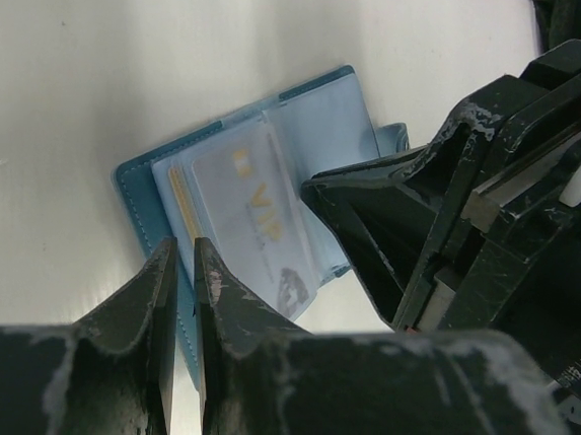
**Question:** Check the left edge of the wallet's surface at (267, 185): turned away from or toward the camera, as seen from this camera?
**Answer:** Toward.

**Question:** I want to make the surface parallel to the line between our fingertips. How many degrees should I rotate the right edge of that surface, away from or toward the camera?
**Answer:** Turn it 32° toward the camera.

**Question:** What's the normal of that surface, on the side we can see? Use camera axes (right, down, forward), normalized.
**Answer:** (0.70, -0.01, -0.71)

